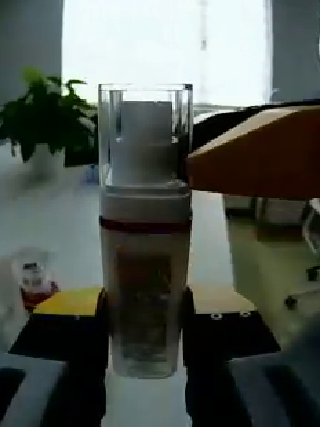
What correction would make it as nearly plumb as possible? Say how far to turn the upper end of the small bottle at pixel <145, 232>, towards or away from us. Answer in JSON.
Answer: {"turn": "towards", "degrees": 7}
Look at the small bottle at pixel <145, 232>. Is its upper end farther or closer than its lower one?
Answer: Closer
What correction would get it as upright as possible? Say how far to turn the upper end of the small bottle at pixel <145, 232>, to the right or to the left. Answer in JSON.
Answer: {"turn": "right", "degrees": 1}
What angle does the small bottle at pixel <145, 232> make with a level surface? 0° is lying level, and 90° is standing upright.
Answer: 83 deg
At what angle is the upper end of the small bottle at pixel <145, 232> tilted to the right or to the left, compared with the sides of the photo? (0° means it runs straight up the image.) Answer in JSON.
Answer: {"direction": "none", "degrees": 0}
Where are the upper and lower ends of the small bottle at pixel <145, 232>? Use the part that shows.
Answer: <144, 85> and <144, 378>
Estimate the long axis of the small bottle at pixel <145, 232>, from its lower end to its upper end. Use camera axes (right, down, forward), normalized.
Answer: x=0.01, y=-0.95, z=-0.31
